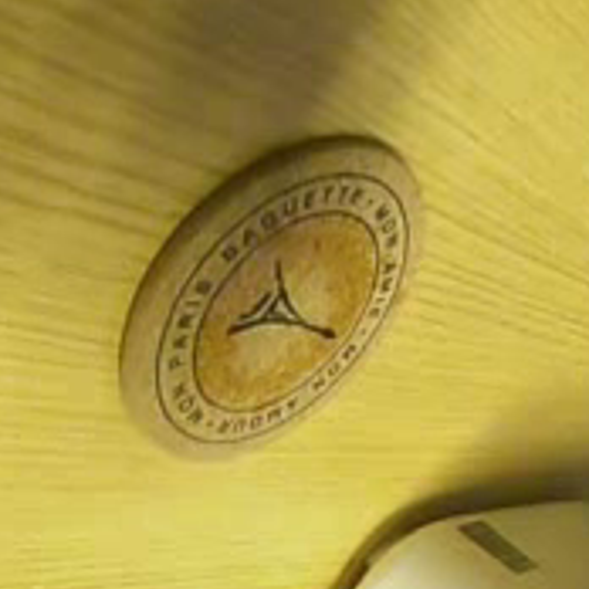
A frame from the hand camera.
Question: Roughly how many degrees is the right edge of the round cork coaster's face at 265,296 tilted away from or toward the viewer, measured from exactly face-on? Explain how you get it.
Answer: Normal (right, down, forward): [0.69, 0.31, -0.65]
Result: 45 degrees away

